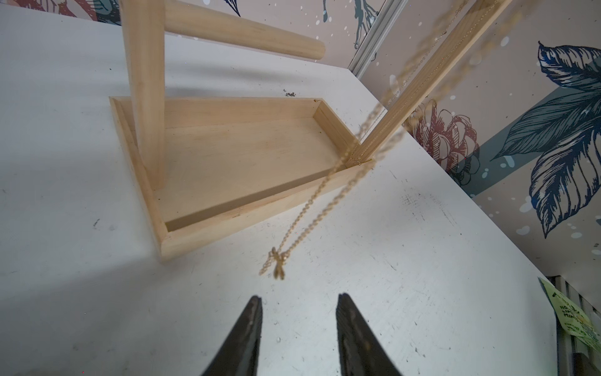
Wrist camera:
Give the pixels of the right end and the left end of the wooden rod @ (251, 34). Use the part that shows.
(325, 51) and (163, 15)
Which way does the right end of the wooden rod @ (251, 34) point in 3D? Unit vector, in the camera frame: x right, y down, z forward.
[0.70, -0.27, 0.66]
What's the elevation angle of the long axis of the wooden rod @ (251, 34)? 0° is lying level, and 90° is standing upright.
1 degree.
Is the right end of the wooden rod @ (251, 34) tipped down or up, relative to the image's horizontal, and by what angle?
12 degrees down.
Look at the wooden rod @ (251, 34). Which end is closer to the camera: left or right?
Left.
